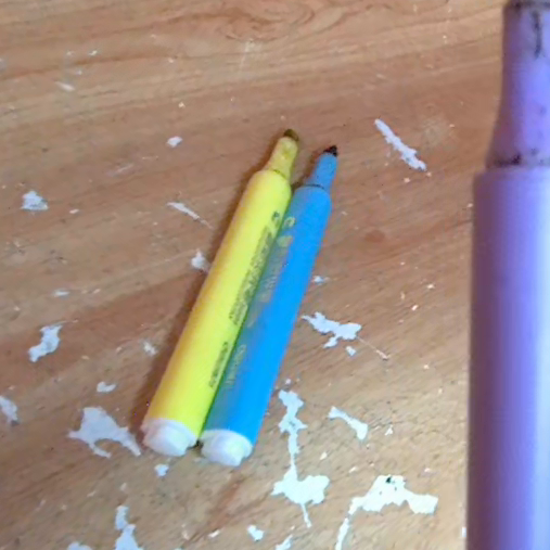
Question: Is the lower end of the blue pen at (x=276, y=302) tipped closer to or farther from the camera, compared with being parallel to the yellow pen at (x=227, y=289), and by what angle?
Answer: 0°

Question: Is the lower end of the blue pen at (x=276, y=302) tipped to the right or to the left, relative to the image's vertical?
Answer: to the left

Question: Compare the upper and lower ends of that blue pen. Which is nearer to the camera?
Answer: the lower end

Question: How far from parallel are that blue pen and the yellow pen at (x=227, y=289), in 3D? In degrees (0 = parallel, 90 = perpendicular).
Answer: 0°

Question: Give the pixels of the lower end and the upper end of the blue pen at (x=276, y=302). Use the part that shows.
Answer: (x=220, y=464) and (x=331, y=147)

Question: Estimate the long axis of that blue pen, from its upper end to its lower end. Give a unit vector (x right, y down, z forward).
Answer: (-0.30, 0.80, -0.52)

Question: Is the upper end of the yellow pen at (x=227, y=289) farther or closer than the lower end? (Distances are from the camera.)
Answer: farther

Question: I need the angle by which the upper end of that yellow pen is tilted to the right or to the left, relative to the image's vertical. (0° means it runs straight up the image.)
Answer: to the right by 22°

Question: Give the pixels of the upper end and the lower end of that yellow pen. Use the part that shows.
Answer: (x=290, y=132) and (x=162, y=454)

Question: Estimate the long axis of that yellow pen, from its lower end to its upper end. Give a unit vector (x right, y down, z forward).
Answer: (0.30, -0.80, 0.52)

